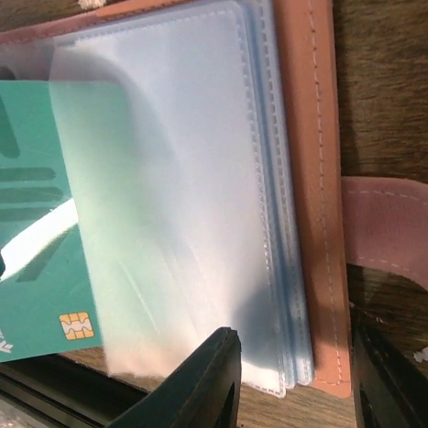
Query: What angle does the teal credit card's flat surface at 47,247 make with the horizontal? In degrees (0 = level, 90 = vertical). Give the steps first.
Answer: Normal (right, down, forward): [0.19, 0.37, -0.91]
Up: [-0.59, 0.42, -0.69]
Result: 48°
